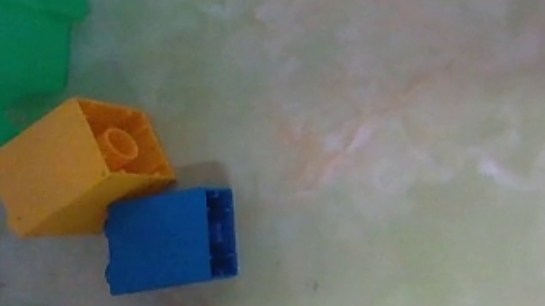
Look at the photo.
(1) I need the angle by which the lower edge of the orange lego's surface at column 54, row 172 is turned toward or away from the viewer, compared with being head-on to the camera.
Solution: toward by 4 degrees
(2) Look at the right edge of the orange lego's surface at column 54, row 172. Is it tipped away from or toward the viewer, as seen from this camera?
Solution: toward
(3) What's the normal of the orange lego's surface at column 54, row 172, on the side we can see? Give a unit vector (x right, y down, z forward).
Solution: x=-0.52, y=-0.06, z=-0.85
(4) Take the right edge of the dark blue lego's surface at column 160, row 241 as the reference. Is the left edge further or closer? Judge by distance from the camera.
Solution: further
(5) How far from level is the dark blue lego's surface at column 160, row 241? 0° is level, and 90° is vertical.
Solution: 1 degree
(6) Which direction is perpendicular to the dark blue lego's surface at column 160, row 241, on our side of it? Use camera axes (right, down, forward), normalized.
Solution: x=-0.53, y=-0.08, z=-0.85
